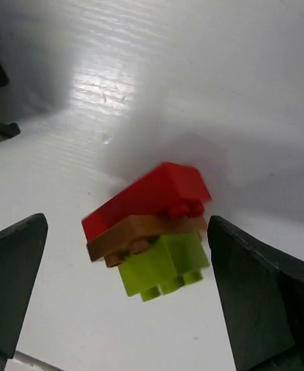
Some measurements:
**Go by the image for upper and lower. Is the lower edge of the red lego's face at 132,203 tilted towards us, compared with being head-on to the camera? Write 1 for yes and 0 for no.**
1

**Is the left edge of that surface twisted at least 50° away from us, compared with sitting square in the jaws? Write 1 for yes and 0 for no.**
0

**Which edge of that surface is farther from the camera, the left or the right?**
The left edge.

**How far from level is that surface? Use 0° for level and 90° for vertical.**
42°.

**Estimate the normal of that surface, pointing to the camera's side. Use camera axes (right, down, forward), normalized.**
[-0.53, -0.16, -0.83]

